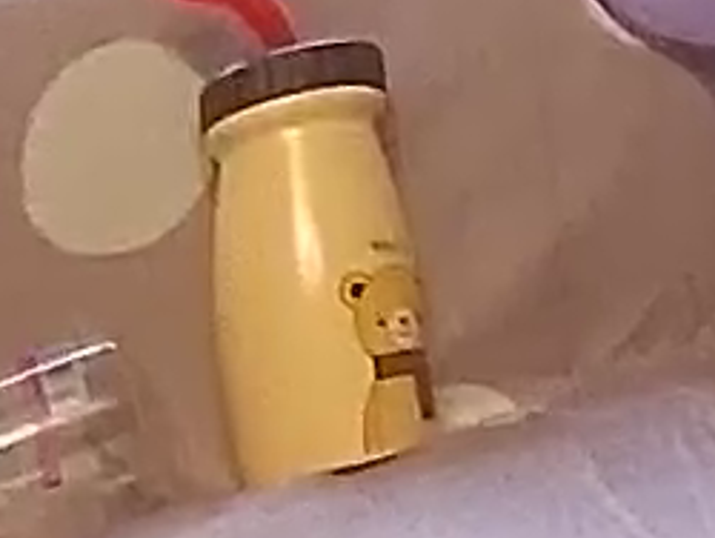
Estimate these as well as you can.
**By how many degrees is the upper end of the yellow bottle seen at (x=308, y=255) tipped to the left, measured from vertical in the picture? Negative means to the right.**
5

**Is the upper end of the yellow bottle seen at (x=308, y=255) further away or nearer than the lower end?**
Further away

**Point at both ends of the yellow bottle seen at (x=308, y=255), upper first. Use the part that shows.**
(x=295, y=38) and (x=331, y=473)

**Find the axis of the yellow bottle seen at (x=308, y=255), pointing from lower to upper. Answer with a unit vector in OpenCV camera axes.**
(-0.14, -0.96, 0.24)

